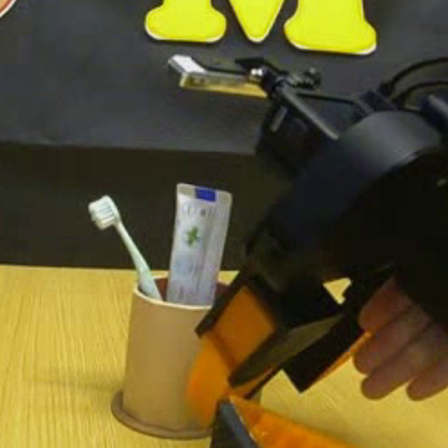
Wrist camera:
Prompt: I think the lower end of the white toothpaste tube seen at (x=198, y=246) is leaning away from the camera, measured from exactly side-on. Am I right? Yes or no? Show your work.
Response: Ends: lower (x=190, y=304); upper (x=205, y=187)
Axis, upper to lower (right, down, forward): (-0.11, 0.97, 0.21)
Result: yes

